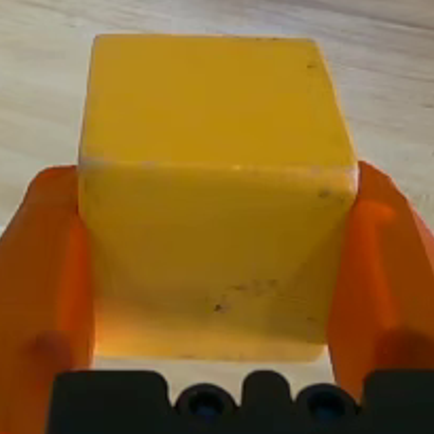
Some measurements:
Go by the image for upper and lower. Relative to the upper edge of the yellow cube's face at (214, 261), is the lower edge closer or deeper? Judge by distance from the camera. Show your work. Normal (right, down, forward): (0.02, 0.62, -0.78)
Result: Deeper
